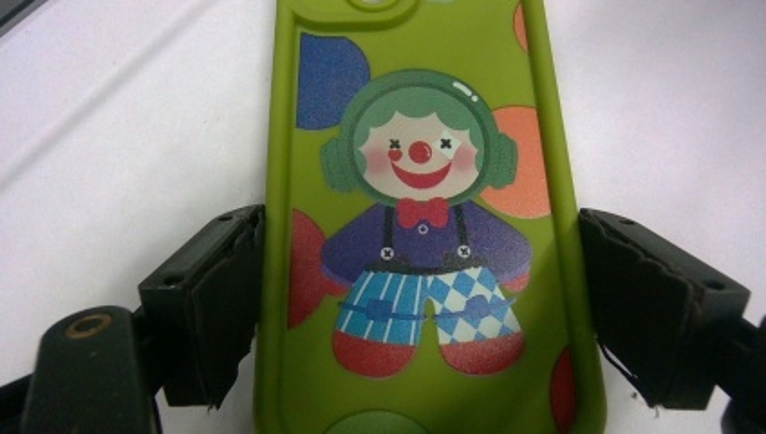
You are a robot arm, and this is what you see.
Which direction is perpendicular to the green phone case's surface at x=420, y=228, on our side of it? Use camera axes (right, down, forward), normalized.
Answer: [0.01, -0.27, -0.96]
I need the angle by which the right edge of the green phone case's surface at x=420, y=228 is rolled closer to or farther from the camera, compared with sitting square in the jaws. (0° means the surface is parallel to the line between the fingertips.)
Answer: 0 deg.
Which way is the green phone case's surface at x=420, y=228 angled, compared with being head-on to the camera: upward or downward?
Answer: Up.
